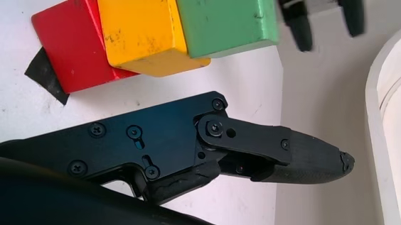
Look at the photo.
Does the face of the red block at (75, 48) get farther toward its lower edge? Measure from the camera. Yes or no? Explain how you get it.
Normal (right, down, forward): [-0.40, 0.23, -0.89]
Result: yes

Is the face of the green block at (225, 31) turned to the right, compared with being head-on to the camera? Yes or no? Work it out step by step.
Normal (right, down, forward): [-0.42, 0.17, -0.89]
Result: no

